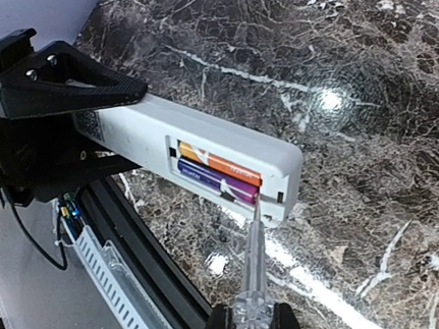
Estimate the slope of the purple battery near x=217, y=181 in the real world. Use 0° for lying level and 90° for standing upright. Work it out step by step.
Ends: right x=257, y=199; left x=177, y=163
Axis, left to right (right, down, forward): (0.82, 0.35, -0.45)
Up: (-0.58, -0.16, -0.80)
Result: 10 degrees

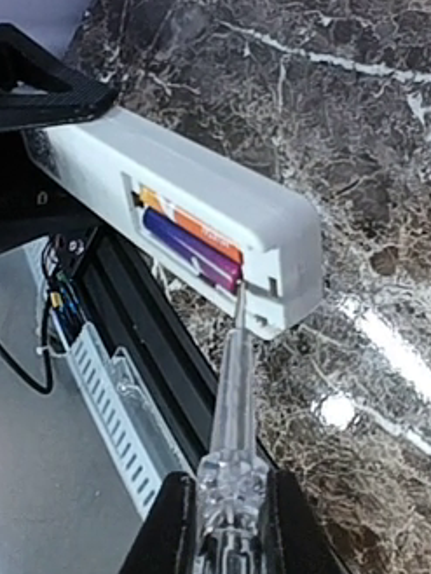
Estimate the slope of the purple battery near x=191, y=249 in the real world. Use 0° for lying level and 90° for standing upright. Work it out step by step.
Ends: left x=142, y=214; right x=240, y=285
Axis, right to left (right, down, forward): (-0.64, -0.48, 0.60)
Up: (-0.74, -0.12, -0.66)
Result: 8 degrees

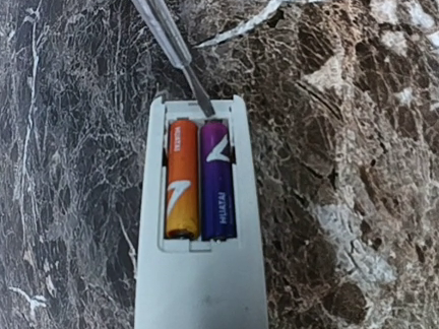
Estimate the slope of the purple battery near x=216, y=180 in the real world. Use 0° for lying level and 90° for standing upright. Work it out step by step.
Ends: upper x=213, y=121; lower x=220, y=239
Axis, lower to upper (right, down, forward): (-0.06, -0.83, 0.55)
Up: (-0.52, -0.01, -0.85)
Result: 26 degrees

